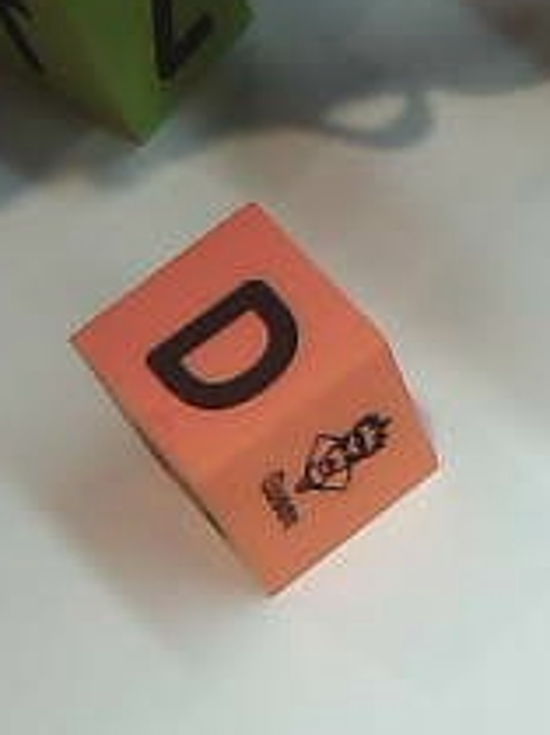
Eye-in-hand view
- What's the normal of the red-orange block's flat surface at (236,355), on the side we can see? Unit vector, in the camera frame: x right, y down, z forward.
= x=-0.29, y=-0.55, z=-0.78
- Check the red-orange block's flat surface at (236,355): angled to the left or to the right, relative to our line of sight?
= Left
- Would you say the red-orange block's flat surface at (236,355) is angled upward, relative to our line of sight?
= Yep
